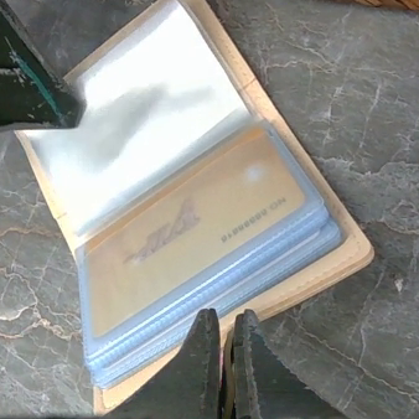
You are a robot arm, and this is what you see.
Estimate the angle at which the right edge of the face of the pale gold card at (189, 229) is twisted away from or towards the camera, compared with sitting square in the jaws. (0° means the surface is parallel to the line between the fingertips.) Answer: 29 degrees towards the camera
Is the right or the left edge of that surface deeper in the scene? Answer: the left edge
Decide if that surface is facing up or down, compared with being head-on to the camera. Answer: up
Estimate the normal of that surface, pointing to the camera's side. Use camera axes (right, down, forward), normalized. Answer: x=-0.52, y=-0.57, z=-0.63
